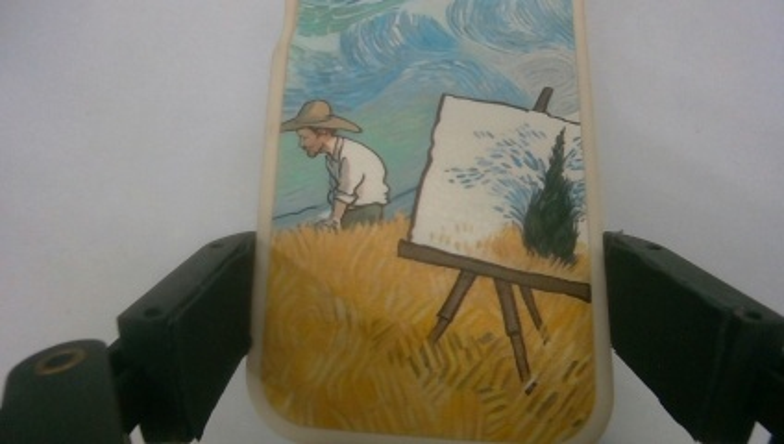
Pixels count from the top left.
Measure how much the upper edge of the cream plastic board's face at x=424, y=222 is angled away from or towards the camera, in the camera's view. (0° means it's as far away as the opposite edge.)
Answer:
11 degrees away from the camera
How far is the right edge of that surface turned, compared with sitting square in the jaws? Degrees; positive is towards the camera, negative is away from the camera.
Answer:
-1
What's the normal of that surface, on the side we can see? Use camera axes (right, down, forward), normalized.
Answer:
x=0.02, y=-0.19, z=-0.98
